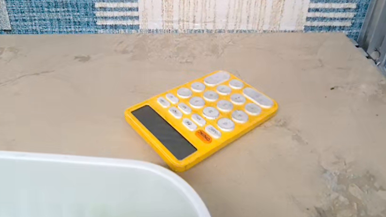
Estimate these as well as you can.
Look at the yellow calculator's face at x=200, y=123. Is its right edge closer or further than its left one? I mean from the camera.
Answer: Further
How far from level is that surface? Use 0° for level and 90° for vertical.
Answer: 2 degrees
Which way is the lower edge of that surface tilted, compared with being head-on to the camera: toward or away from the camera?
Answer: Toward
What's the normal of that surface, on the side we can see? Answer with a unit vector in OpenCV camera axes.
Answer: x=0.08, y=-0.80, z=-0.60
